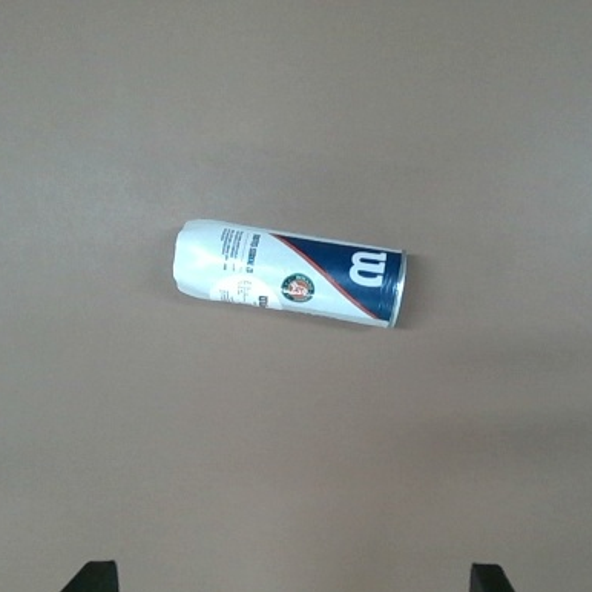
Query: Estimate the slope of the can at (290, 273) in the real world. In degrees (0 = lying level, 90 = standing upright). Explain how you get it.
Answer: Ends: right (402, 296); left (175, 249)
Axis, left to right (right, down, forward): [0.98, 0.20, -0.10]
Up: [-0.06, 0.05, -1.00]
Result: 2 degrees.
